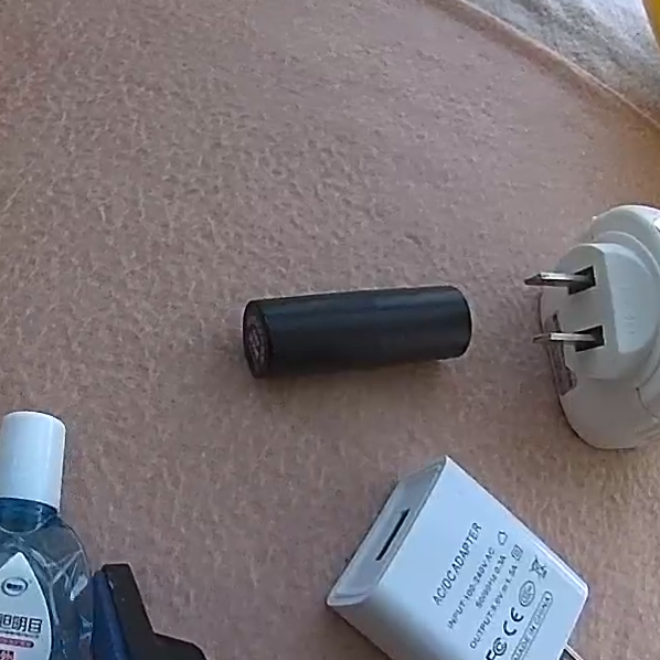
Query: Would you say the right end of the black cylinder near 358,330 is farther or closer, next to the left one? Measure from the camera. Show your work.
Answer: Ends: right 471,319; left 243,343
Axis, left to right (right, down, forward): (0.89, -0.10, 0.44)
Result: farther
